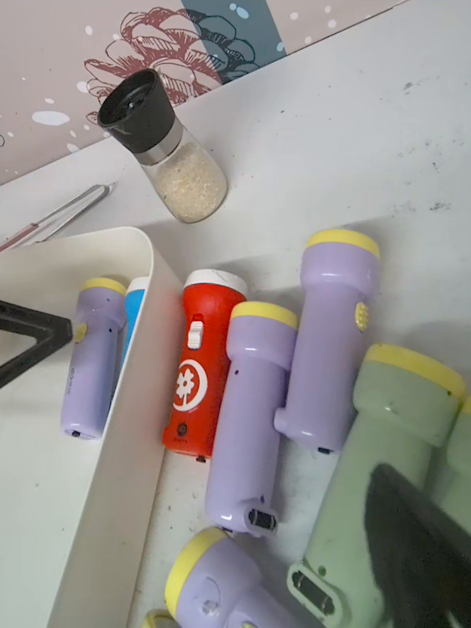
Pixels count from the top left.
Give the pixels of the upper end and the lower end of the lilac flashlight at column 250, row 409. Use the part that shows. column 264, row 302 and column 232, row 531
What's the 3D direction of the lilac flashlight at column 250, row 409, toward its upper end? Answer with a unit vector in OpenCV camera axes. x=0.18, y=-0.93, z=0.33
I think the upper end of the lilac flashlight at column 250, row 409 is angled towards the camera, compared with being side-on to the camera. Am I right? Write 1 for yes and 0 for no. 0
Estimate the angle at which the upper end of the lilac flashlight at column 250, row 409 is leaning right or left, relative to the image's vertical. right by 8°
